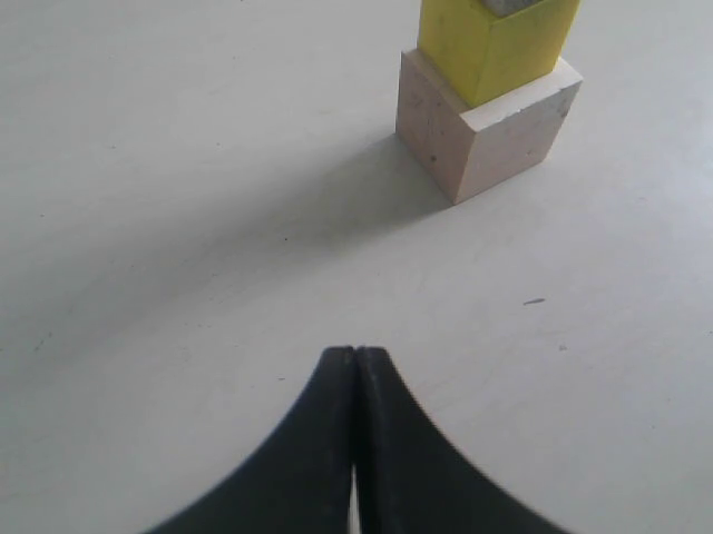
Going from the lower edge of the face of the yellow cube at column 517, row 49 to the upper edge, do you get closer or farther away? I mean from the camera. closer
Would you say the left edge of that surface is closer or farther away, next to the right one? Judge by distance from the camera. closer
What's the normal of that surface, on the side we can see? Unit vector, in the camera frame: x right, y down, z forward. x=0.47, y=0.78, z=-0.41
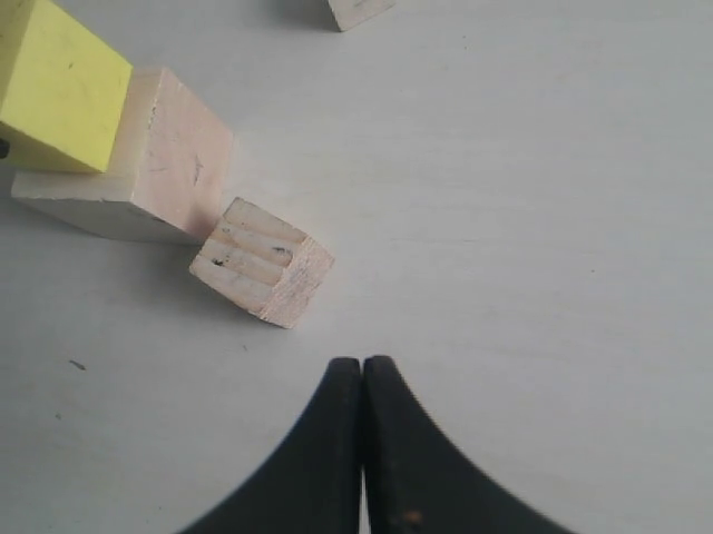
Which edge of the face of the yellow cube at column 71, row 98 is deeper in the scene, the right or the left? right
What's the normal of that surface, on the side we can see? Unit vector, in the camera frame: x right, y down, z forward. x=0.95, y=0.10, z=-0.30
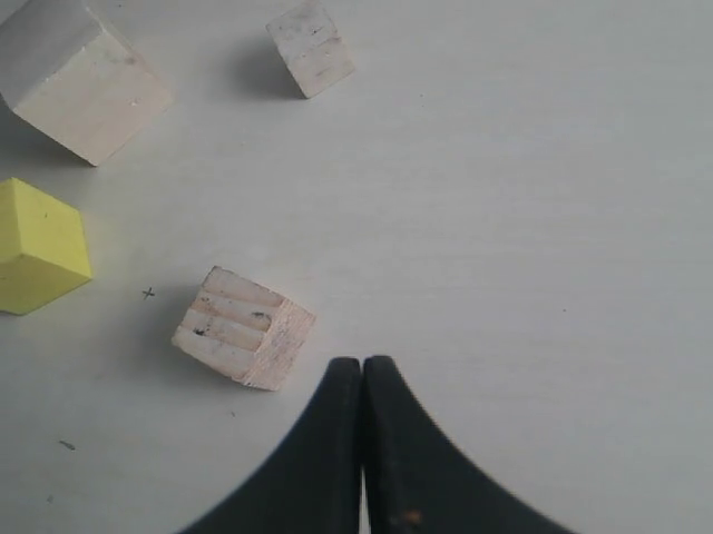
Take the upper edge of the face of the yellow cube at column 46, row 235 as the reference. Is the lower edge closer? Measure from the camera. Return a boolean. true
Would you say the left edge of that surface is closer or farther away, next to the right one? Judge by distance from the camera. closer
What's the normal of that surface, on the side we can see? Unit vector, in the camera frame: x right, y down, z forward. x=0.90, y=-0.43, z=-0.12
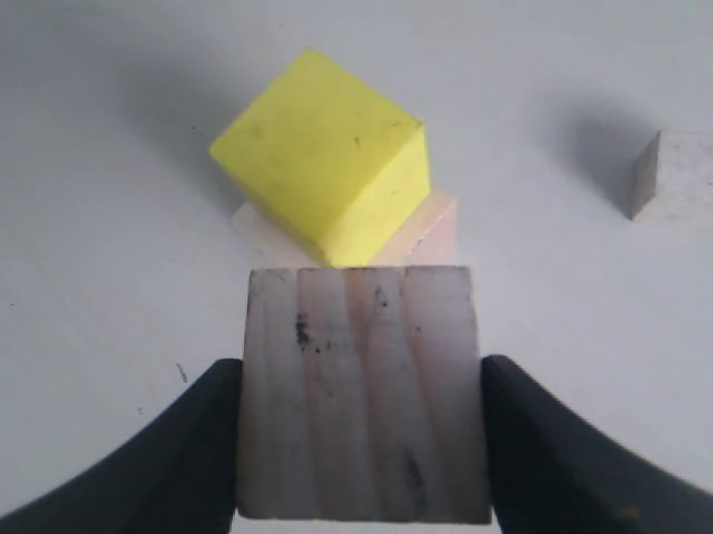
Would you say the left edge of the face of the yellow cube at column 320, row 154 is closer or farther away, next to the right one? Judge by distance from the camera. farther away
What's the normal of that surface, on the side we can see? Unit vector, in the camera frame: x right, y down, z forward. x=-0.15, y=-0.26, z=-0.95
